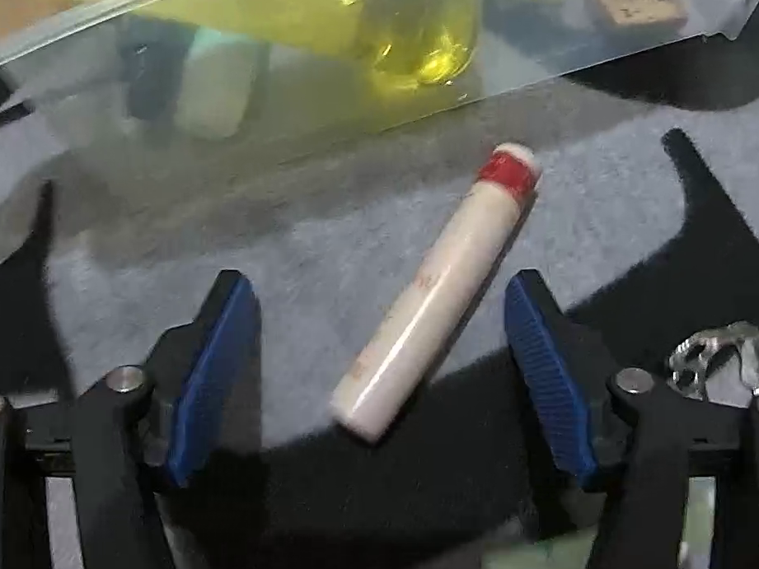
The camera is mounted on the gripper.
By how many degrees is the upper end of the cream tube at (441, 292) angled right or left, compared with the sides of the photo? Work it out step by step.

Ends: upper (526, 148); lower (349, 429)
Result: 32° right.

